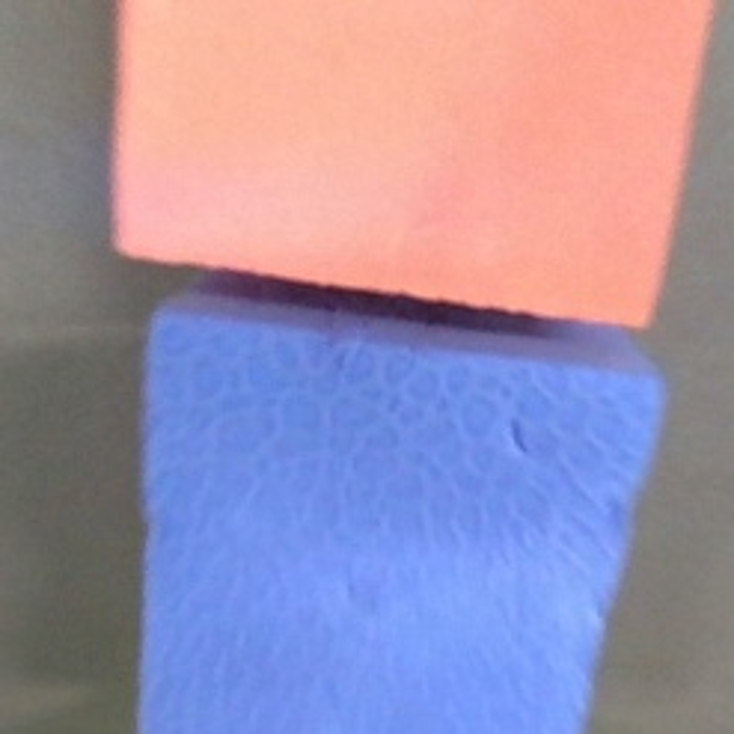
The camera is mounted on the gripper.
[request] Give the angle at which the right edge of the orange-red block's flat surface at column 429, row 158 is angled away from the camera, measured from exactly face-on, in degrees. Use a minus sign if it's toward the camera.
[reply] 0
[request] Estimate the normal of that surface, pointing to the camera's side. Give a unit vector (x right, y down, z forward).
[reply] x=-0.04, y=0.15, z=-0.99
